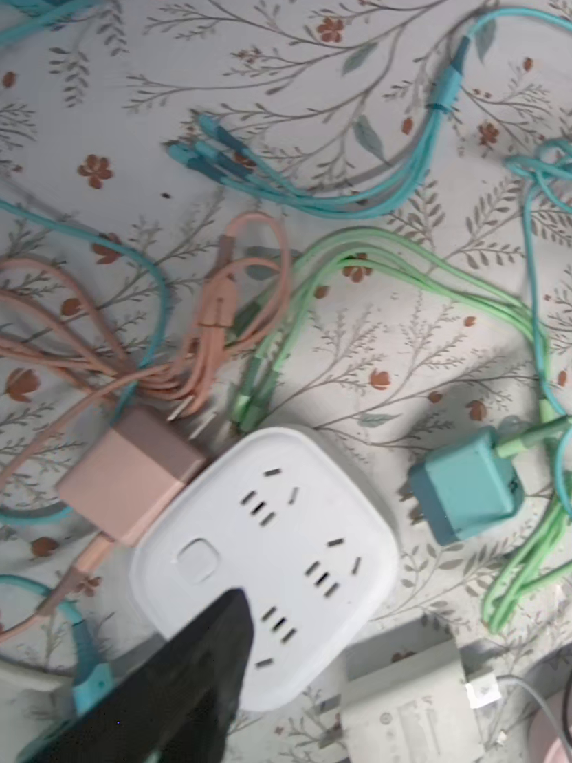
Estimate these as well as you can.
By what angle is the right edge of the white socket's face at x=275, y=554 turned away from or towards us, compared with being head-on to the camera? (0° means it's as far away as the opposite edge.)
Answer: 14 degrees towards
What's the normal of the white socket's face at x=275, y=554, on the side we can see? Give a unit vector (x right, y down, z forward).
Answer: (-0.24, -0.06, -0.97)
